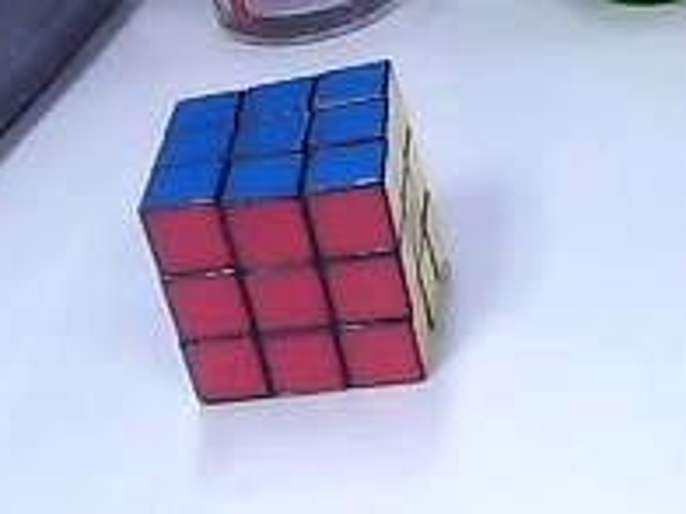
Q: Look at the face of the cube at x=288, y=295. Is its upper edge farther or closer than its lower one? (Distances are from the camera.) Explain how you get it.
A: Normal (right, down, forward): x=-0.08, y=0.53, z=-0.84
Result: Closer
